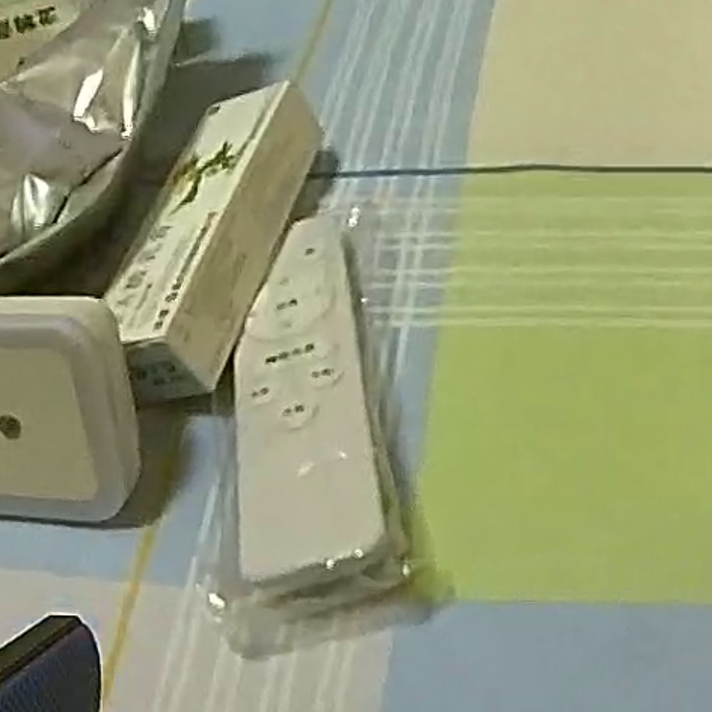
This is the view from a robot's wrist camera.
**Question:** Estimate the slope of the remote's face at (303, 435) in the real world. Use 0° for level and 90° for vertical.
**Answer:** 8°

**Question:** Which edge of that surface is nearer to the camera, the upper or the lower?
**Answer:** the lower edge

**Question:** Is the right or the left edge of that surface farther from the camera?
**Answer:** the left edge

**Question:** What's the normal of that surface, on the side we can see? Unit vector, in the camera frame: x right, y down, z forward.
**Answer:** [-0.28, -0.68, -0.68]

